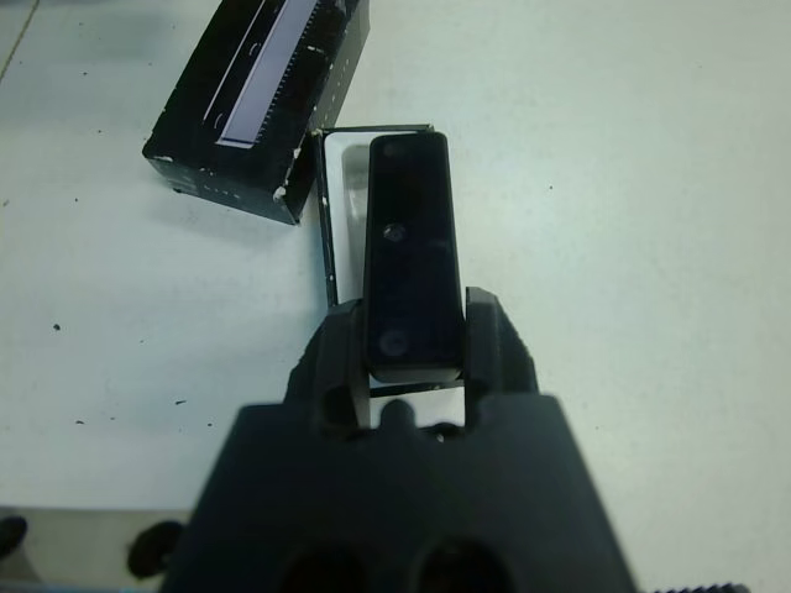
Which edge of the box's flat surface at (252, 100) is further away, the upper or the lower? Upper.
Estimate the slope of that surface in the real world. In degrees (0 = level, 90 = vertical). 1 degree.
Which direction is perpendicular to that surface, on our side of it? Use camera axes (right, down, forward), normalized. (0.06, -0.23, -0.97)
